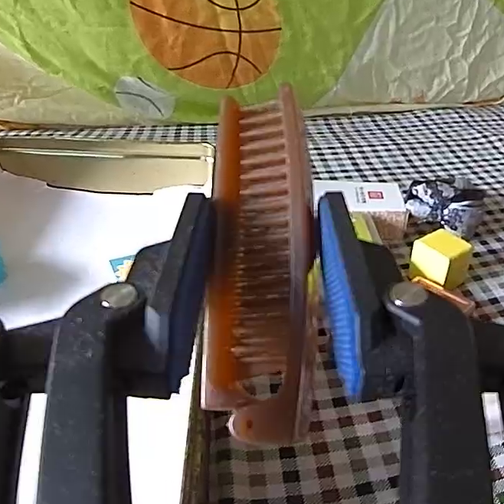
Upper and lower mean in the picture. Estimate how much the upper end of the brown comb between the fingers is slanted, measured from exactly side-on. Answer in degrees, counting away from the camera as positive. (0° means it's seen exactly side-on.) 15
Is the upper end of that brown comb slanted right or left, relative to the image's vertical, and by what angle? right by 1 deg
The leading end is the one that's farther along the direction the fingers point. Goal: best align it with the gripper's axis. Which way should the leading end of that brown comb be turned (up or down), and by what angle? turn it down by 40 deg
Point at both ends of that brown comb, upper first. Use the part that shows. (263, 85) and (255, 445)
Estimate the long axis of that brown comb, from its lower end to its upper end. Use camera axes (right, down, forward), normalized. [0.03, -0.97, 0.26]
